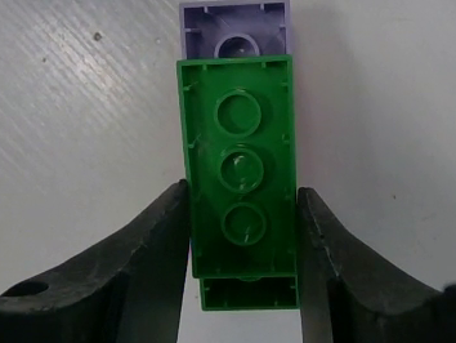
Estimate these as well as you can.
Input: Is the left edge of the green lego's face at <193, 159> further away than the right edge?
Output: Yes
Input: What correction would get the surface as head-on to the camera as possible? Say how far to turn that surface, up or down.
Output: Turn it 8 degrees up
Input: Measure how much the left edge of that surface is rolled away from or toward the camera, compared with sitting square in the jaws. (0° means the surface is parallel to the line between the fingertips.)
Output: 1 degree away
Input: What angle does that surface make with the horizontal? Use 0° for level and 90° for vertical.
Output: 7 degrees
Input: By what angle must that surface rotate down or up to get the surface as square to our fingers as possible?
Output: Turn it 45 degrees down
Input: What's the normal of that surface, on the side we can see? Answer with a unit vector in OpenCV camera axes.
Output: [-0.09, 0.15, -0.98]
